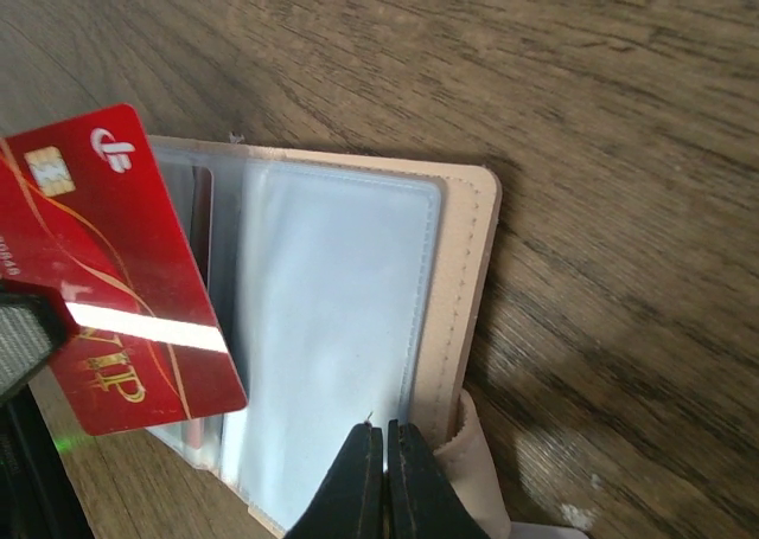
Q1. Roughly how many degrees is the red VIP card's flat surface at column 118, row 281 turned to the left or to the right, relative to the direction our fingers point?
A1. 0 deg

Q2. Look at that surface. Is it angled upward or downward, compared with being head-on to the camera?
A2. Downward

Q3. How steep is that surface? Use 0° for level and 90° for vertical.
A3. 40 deg

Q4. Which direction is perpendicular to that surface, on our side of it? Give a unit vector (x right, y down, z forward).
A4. [-0.01, 0.29, -0.96]

